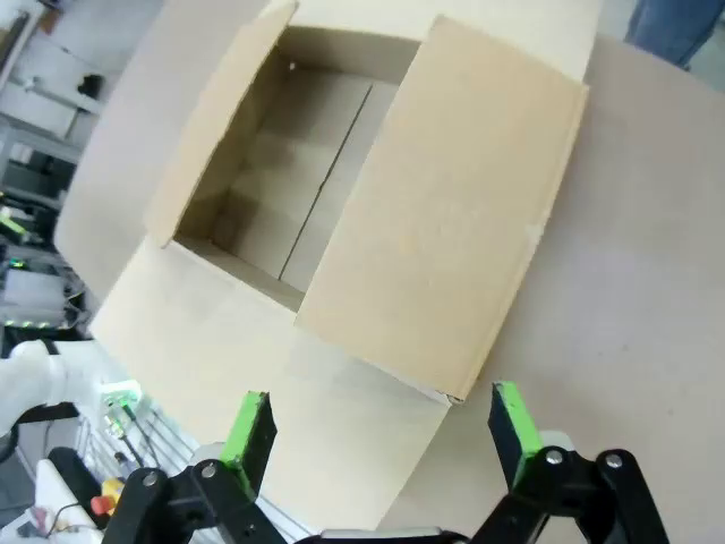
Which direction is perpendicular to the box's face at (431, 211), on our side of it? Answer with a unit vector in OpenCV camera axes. [-0.04, 0.01, -1.00]
